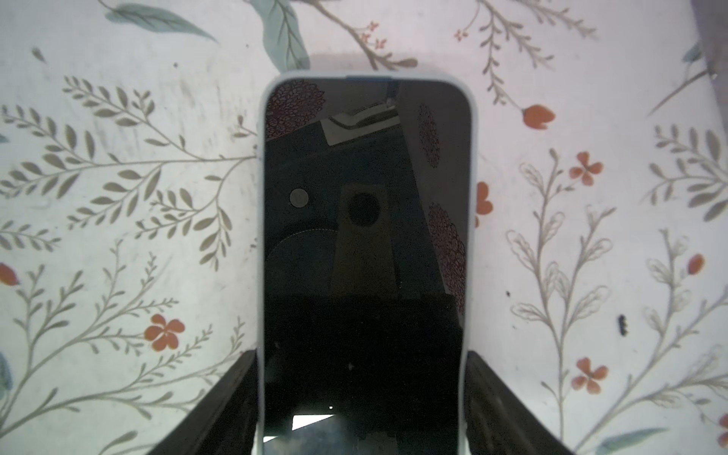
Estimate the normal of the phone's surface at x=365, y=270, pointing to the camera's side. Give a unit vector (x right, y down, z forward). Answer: x=0.02, y=0.03, z=-1.00
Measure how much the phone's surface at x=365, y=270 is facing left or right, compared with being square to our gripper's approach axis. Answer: 0°
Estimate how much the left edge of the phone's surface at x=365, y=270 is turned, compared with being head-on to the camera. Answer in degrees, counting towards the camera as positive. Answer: 1
